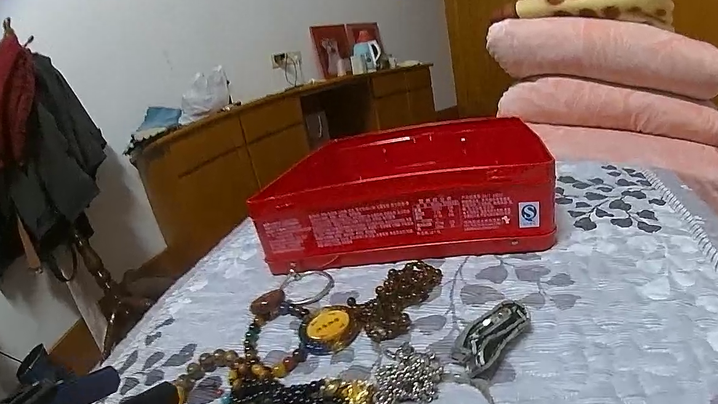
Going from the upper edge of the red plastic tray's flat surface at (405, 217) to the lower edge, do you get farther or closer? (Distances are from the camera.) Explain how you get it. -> Normal (right, down, forward): x=-0.25, y=0.35, z=-0.90
Result: Farther.
